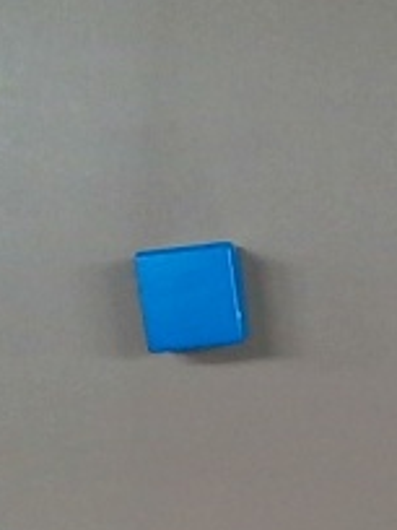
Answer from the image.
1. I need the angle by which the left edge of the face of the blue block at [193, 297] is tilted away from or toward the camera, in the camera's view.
8° away from the camera.
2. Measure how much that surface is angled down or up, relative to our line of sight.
3° down.
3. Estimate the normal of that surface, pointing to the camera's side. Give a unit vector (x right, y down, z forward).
x=-0.13, y=0.02, z=-0.99
